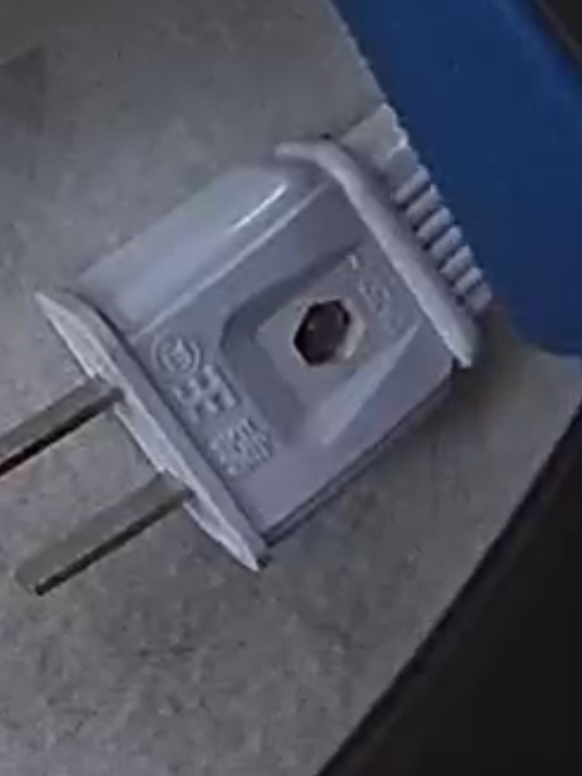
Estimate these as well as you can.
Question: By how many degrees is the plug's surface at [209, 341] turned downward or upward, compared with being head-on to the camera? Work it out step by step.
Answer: Normal (right, down, forward): x=0.44, y=0.18, z=-0.88
Result: 10 degrees downward.

